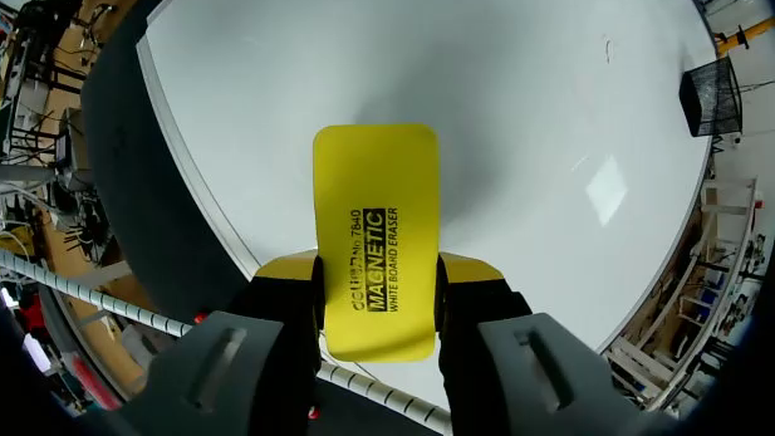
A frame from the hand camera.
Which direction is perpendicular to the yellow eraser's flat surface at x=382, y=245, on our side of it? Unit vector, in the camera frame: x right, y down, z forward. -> x=0.03, y=0.17, z=-0.99
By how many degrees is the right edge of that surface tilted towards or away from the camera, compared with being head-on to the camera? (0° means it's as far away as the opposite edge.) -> 1° away
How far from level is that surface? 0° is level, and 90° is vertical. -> 2°
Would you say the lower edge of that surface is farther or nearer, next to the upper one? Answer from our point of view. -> farther
